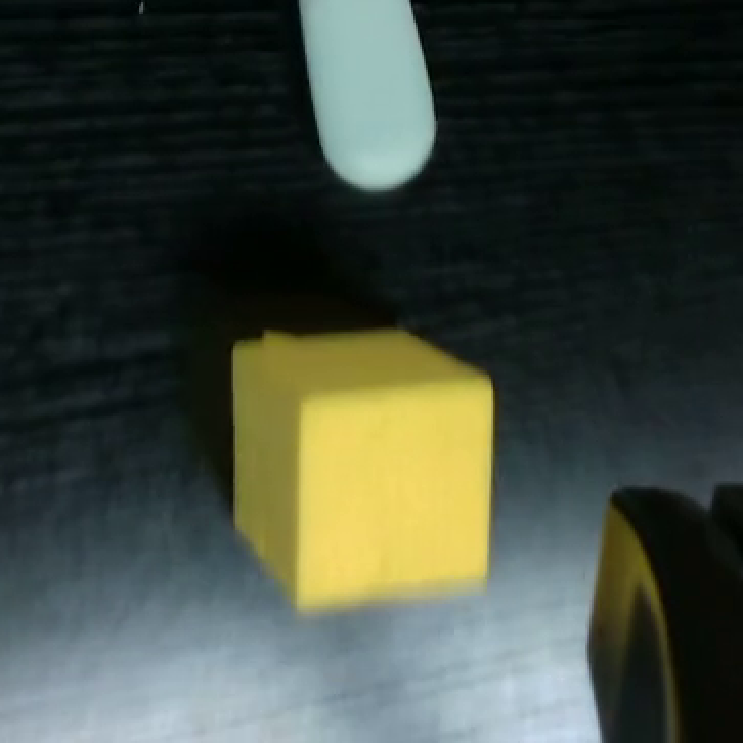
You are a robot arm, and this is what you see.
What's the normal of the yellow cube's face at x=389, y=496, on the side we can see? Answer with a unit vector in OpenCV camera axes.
x=0.36, y=0.19, z=-0.91
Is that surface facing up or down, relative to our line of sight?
Down.
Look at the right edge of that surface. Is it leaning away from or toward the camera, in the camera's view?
Away.
